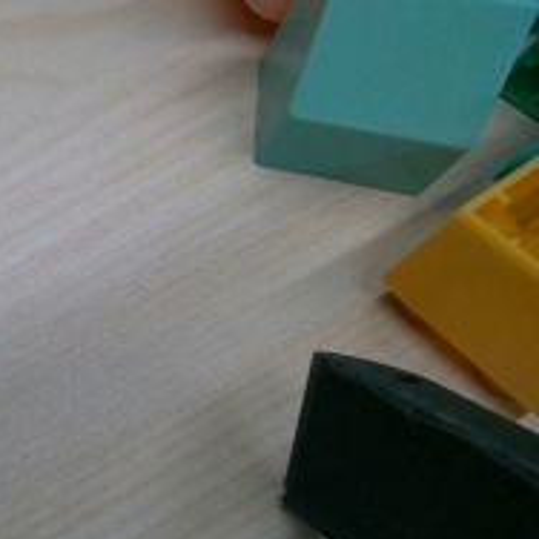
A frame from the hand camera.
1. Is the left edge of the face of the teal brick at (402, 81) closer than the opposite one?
Yes
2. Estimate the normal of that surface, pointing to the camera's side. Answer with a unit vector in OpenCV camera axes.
(0.27, 0.22, -0.94)
